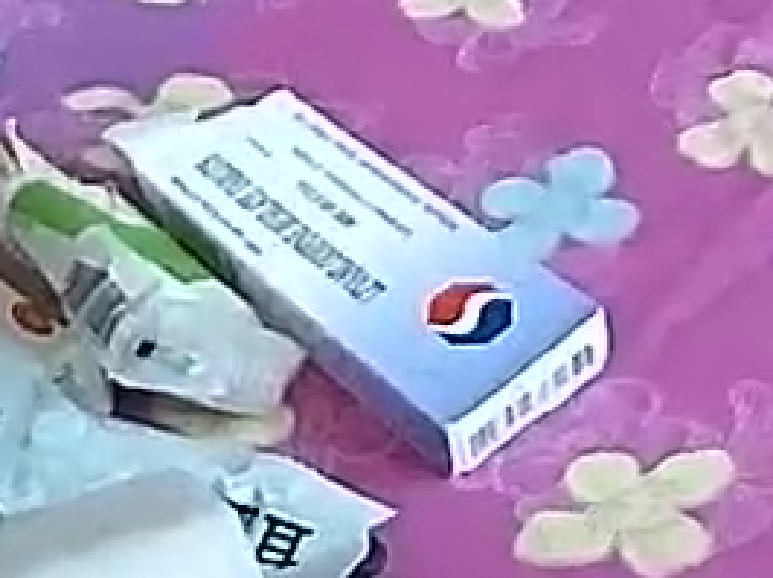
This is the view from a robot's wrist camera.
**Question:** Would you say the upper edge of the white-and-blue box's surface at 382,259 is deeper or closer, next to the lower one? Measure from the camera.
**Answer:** Deeper.

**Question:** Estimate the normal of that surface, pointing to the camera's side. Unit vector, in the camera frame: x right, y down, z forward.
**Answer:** (-0.06, -0.69, -0.73)

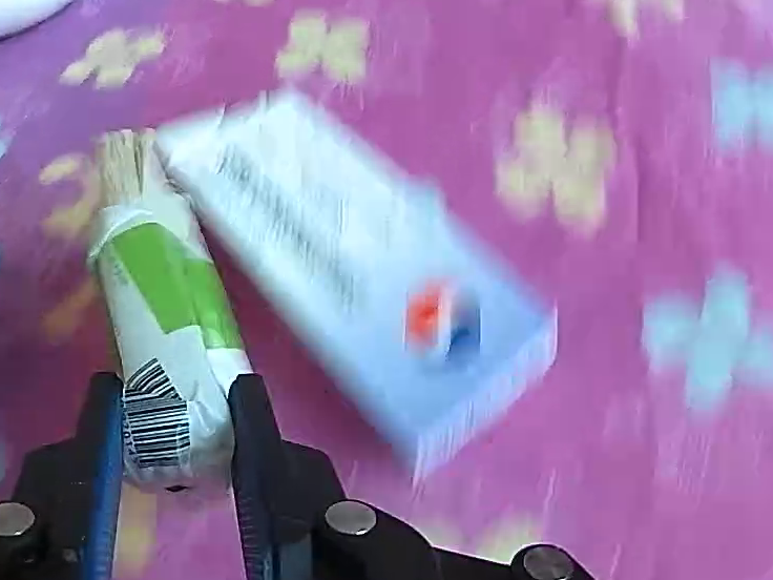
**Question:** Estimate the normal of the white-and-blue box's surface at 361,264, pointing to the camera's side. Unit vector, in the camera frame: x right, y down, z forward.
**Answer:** (-0.05, -0.47, -0.88)

